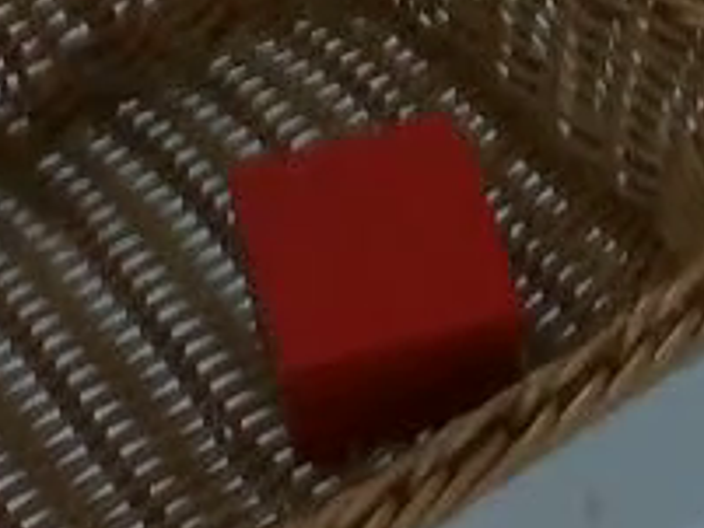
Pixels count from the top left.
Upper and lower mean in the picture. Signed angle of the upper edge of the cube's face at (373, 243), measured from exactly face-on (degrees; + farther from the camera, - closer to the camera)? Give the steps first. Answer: Normal (right, down, forward): [-0.15, -0.52, -0.84]
Result: 32
